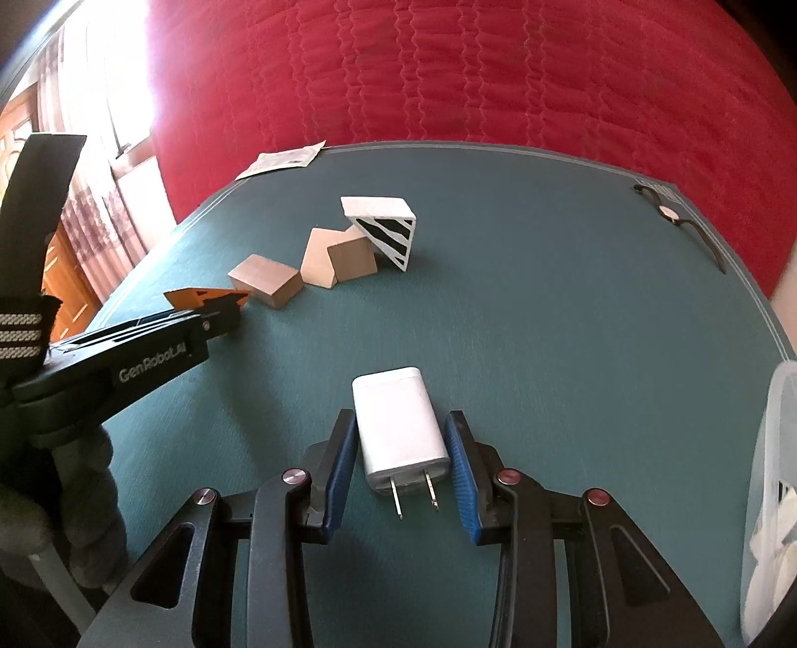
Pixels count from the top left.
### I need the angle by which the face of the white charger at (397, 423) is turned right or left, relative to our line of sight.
4 degrees left

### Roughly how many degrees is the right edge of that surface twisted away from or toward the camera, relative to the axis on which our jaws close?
3 degrees toward the camera

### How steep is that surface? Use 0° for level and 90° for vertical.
6 degrees

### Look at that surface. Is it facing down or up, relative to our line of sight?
up

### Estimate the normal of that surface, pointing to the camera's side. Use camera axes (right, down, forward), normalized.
[-0.05, -0.74, -0.67]

